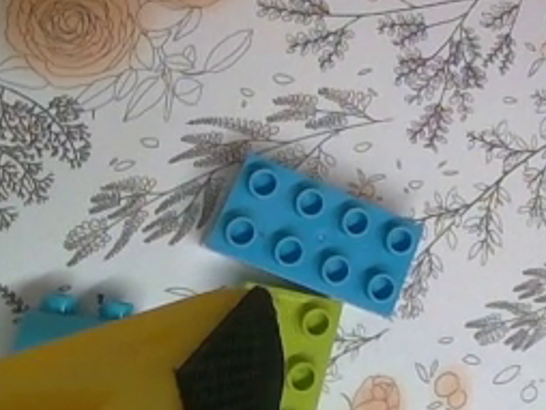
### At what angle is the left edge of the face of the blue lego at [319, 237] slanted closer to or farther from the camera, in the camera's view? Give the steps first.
Normal (right, down, forward): [0.16, -0.05, -0.99]
Result: closer by 12 degrees

